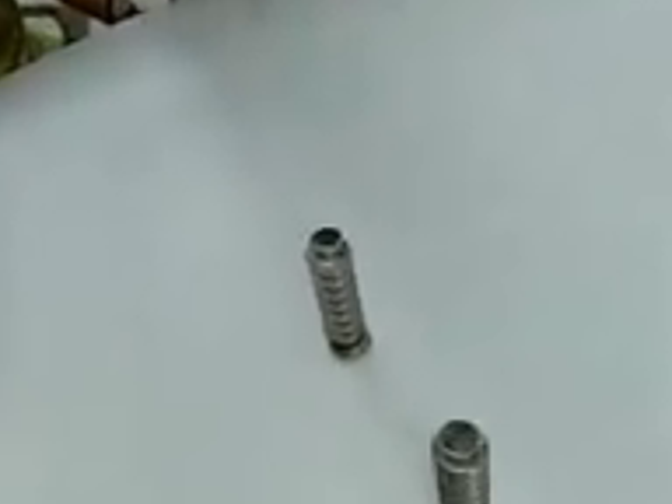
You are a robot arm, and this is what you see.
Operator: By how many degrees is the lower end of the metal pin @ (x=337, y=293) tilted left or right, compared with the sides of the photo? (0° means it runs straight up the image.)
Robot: 13 degrees right.
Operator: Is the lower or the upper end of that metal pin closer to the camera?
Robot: The upper end.
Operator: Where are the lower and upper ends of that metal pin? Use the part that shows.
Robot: (x=352, y=358) and (x=322, y=228)
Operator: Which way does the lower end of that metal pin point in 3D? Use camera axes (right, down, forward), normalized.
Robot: [0.16, 0.71, 0.68]
